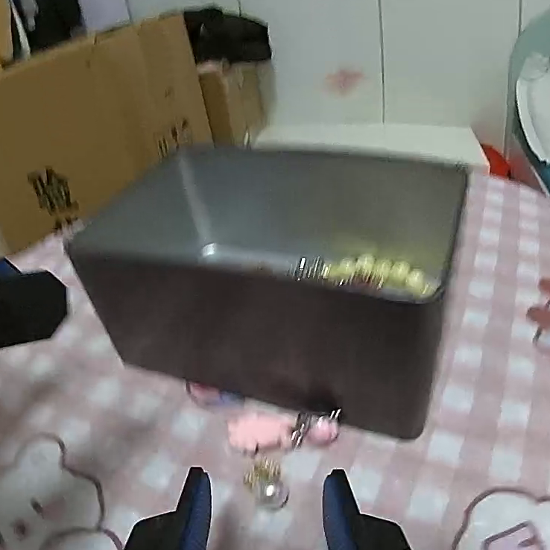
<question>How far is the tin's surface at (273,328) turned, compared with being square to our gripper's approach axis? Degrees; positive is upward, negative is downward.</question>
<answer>-37</answer>
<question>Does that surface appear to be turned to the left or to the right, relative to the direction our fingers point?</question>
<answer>left</answer>
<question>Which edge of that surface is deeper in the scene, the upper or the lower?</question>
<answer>lower</answer>
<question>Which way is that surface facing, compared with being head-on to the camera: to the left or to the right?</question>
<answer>left</answer>
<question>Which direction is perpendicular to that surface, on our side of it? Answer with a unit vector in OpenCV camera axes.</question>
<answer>[-0.39, 0.59, -0.70]</answer>
